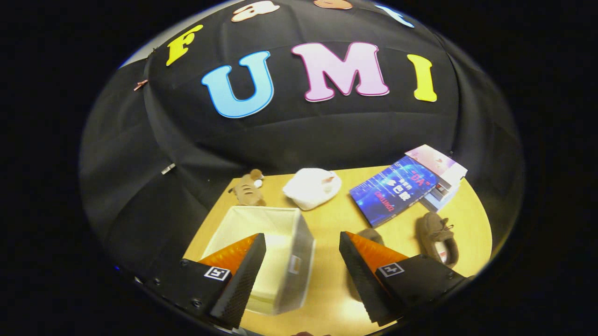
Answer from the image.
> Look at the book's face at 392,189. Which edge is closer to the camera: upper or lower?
The lower edge.
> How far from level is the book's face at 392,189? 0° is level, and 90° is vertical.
15°.
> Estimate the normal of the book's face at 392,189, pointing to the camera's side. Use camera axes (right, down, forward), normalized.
[-0.47, -0.70, -0.54]
